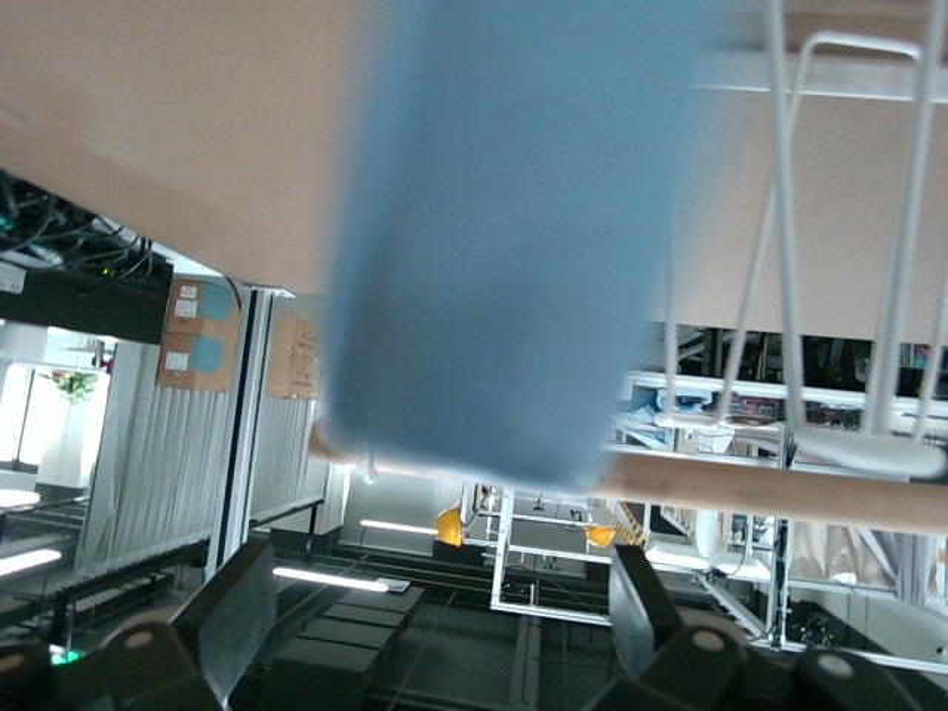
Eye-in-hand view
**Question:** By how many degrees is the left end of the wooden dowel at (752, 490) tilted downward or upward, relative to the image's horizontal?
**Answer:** Upward by 8 degrees

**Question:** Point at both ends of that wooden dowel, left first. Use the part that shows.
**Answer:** (599, 469) and (947, 517)

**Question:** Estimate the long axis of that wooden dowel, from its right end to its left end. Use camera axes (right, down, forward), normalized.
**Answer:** [-0.99, -0.12, 0.10]

